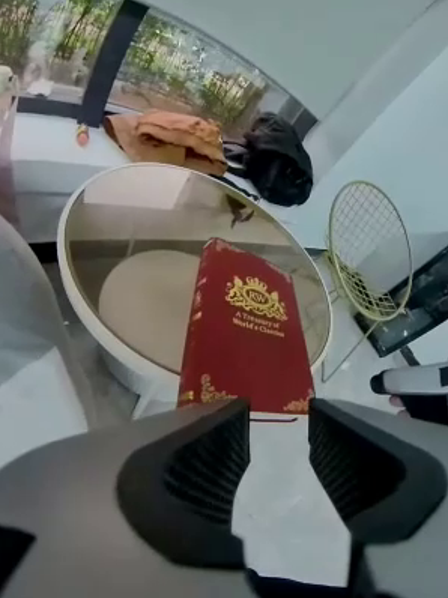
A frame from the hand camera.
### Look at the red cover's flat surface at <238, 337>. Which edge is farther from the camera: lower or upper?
Upper

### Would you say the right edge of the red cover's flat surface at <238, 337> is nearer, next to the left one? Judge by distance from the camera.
No

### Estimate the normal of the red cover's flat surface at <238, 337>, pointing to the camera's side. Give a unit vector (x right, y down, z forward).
(0.42, -0.56, -0.71)

